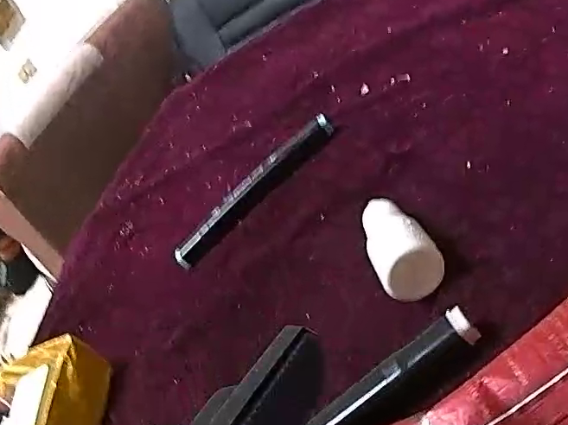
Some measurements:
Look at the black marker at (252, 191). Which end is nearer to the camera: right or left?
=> Right
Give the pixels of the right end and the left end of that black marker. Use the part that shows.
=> (328, 120) and (180, 265)
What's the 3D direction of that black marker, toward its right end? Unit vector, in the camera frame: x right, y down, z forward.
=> x=0.72, y=-0.66, z=-0.18
